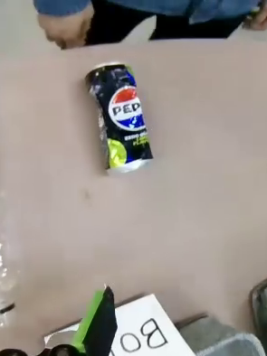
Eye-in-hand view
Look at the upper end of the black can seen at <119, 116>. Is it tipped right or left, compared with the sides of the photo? Left.
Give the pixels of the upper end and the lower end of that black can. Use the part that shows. <108, 62> and <132, 170>
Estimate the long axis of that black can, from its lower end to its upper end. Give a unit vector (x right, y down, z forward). [-0.23, -0.97, 0.04]
